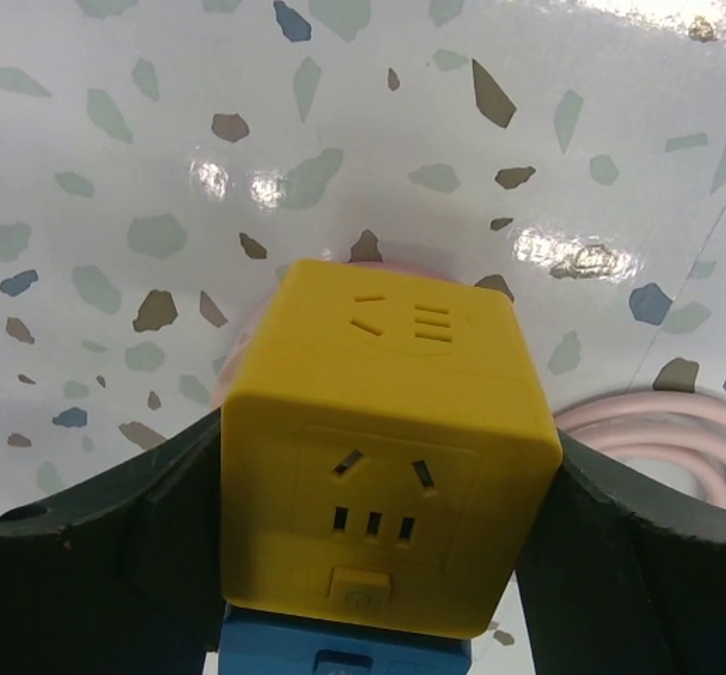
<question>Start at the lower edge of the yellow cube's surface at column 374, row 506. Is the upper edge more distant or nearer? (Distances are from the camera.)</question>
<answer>nearer</answer>
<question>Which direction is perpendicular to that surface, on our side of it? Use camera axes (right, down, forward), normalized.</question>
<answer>[-0.07, 0.46, -0.89]</answer>
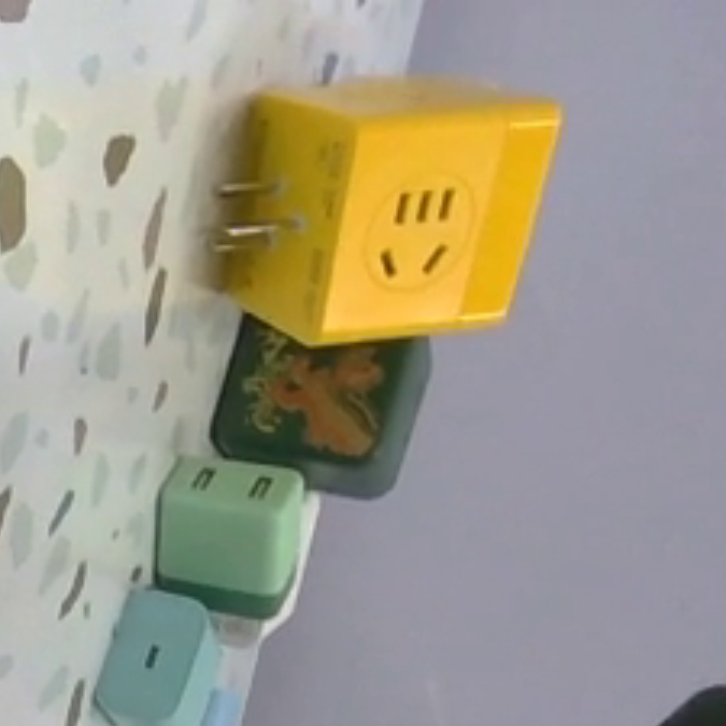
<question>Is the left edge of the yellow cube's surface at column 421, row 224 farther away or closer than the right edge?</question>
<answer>closer</answer>
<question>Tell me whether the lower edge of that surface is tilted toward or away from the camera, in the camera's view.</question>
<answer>away</answer>
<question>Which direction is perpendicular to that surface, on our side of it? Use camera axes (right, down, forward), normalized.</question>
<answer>[0.48, 0.27, -0.83]</answer>
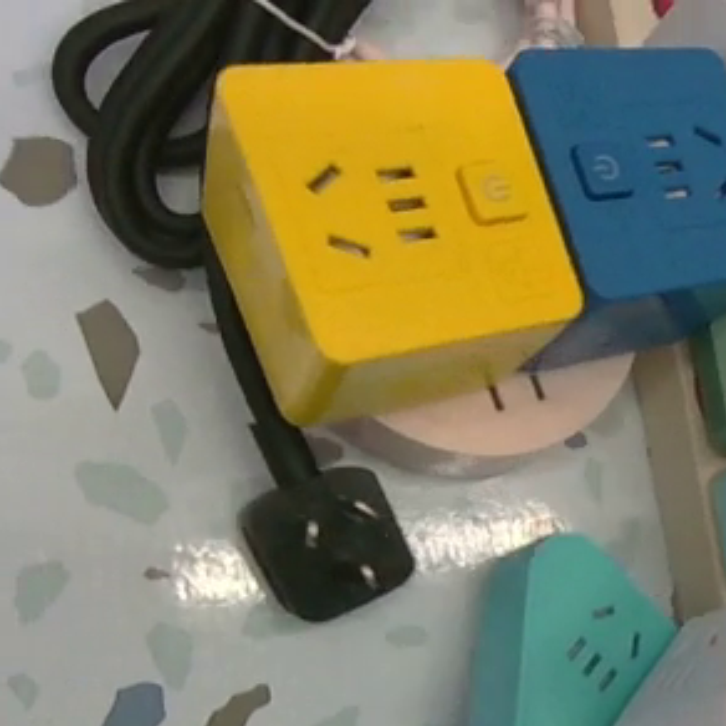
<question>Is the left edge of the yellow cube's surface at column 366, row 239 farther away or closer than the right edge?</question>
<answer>closer</answer>
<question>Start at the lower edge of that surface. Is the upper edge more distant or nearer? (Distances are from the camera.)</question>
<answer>more distant</answer>
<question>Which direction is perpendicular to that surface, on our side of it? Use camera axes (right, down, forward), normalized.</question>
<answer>[0.16, -0.26, -0.95]</answer>
